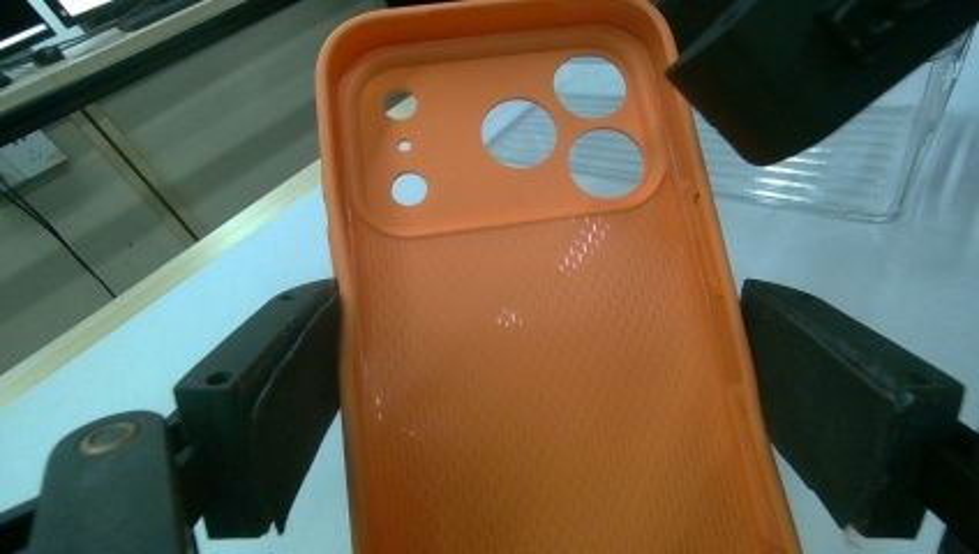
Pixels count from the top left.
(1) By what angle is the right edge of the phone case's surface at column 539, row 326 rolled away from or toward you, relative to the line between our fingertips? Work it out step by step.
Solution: Normal (right, down, forward): x=0.04, y=-0.22, z=-0.98
Line between the fingertips: x=1.00, y=0.01, z=0.00
Result: away by 2 degrees
